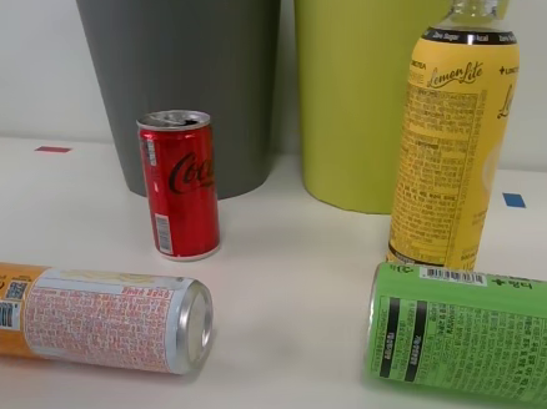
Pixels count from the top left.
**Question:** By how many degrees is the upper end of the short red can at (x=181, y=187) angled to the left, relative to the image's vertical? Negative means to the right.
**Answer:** 8

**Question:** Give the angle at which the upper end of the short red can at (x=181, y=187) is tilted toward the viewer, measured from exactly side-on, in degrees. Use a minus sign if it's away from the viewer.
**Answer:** 21

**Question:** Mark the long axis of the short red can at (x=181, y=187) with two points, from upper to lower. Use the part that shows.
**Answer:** (x=170, y=110) and (x=190, y=260)

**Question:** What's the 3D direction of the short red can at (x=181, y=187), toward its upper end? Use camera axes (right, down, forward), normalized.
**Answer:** (-0.02, -0.92, -0.39)

